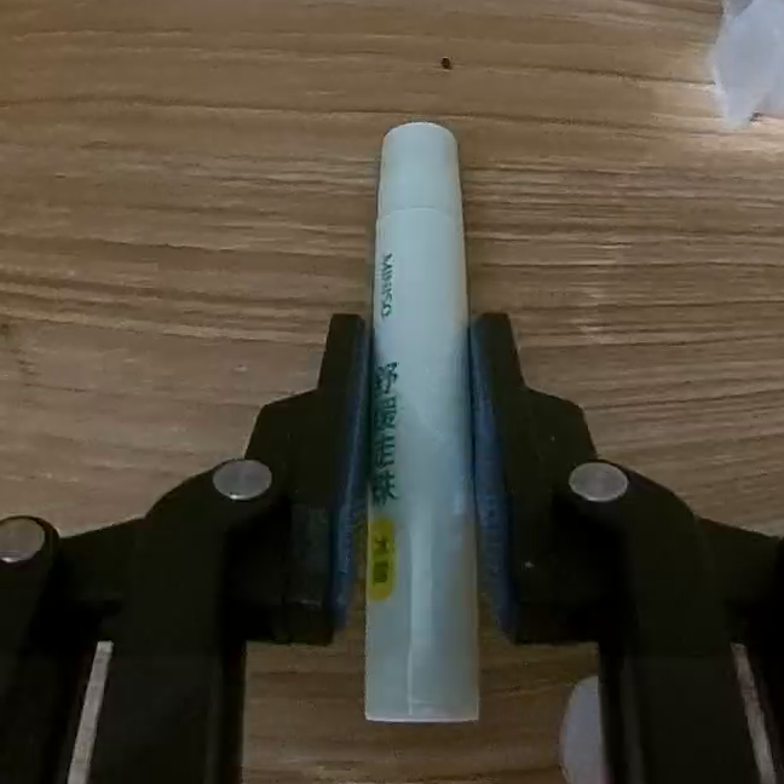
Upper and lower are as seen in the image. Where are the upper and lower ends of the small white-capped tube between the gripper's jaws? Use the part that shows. [416, 123] and [421, 722]
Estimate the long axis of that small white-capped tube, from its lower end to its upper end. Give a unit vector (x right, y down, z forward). (0.01, -0.94, 0.35)
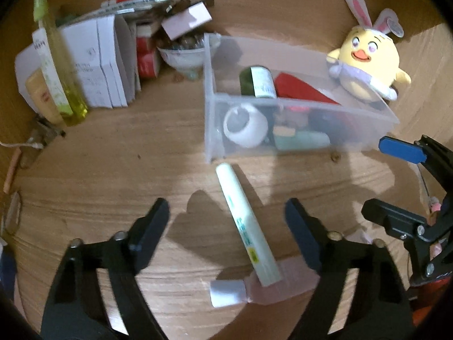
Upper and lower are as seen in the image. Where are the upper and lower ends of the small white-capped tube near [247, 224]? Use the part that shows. [221, 164] and [273, 283]
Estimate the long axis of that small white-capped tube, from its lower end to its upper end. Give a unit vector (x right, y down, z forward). (-0.33, -0.77, 0.55)
